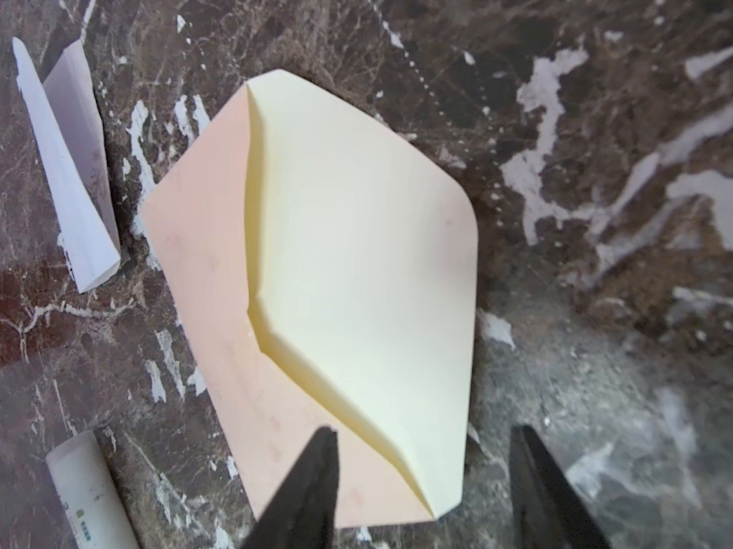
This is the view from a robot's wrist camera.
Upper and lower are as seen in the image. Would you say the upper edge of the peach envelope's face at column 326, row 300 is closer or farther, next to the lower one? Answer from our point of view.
closer
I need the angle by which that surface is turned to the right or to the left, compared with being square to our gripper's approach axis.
left by 32°
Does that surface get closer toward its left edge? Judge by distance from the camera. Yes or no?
no
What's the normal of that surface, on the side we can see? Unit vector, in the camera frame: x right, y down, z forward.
[-0.59, 0.27, -0.76]
